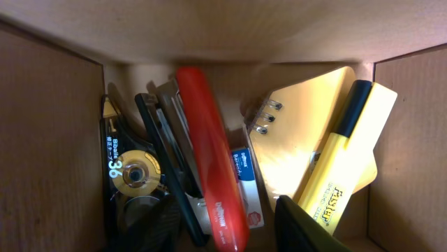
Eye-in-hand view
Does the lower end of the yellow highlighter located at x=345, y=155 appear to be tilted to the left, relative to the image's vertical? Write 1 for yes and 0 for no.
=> 1
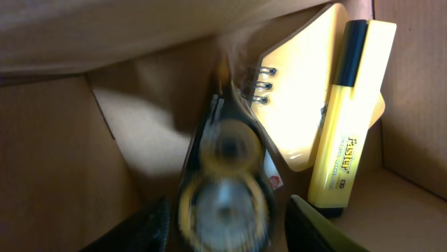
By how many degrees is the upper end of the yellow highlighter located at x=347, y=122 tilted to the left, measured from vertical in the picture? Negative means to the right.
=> -15
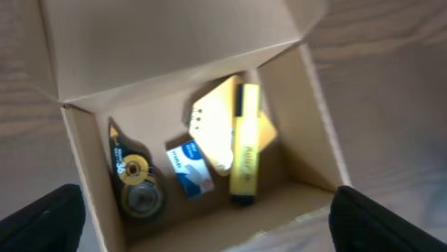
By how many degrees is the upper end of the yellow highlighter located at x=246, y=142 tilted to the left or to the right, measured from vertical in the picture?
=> To the right by 3°
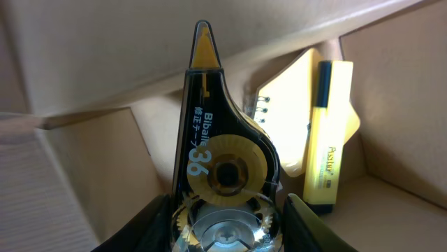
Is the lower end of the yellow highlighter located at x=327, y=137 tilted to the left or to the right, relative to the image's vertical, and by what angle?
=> To the left by 7°
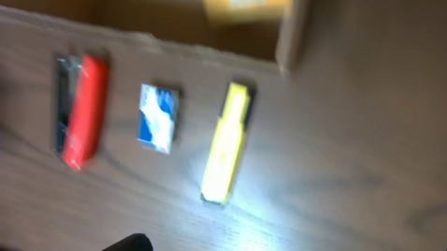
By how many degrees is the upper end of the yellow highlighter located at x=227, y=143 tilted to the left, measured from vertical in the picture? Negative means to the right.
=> -16
